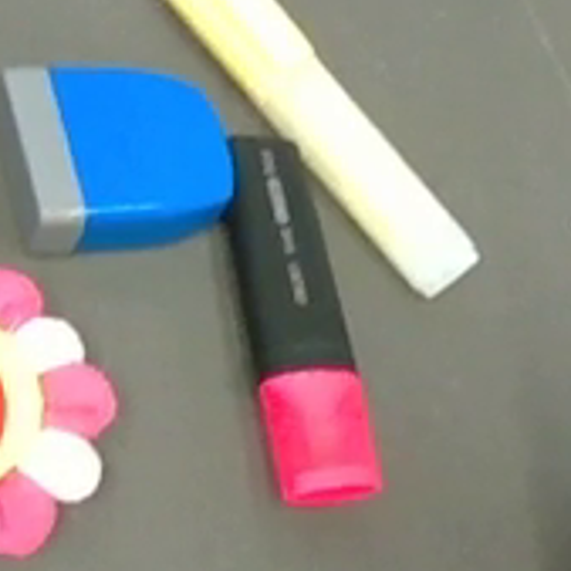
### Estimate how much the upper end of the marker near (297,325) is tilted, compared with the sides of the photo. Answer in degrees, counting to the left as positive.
11

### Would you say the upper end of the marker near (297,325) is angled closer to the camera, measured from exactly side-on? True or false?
False

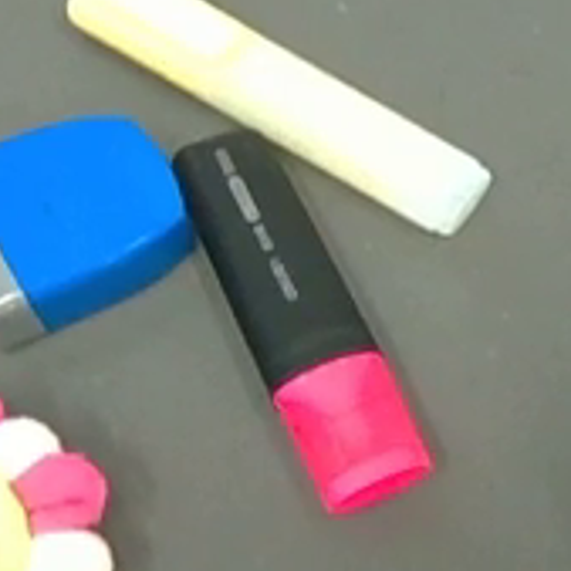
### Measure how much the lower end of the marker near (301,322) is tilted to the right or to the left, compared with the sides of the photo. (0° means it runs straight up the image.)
Right by 25°

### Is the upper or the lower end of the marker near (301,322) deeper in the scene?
Upper

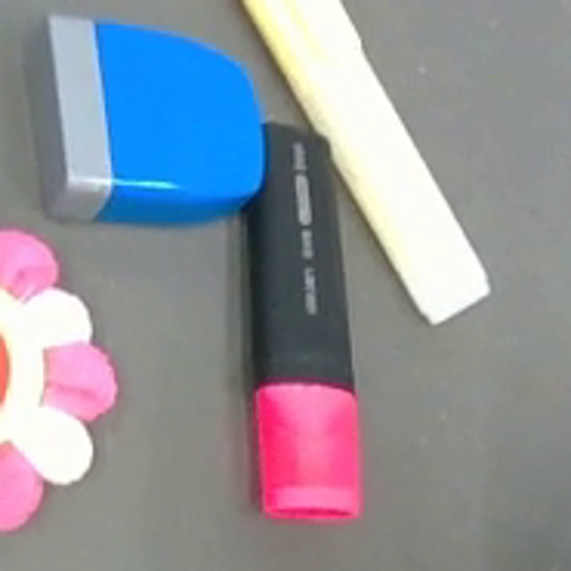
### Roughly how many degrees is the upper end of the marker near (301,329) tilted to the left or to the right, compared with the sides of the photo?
Left by 3°

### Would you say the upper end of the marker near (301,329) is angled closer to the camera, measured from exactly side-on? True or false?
False

